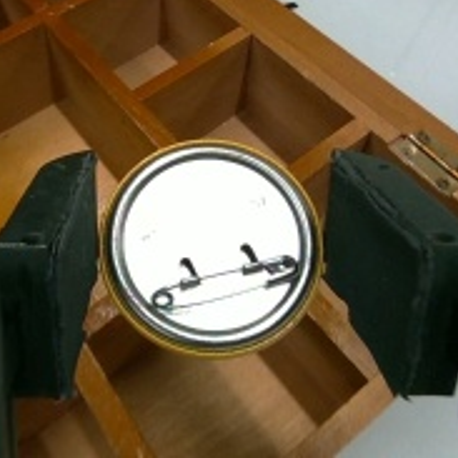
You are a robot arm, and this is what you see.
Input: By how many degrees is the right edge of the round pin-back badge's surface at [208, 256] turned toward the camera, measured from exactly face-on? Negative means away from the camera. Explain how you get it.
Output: Normal (right, down, forward): x=0.10, y=-0.27, z=-0.96
Result: -4
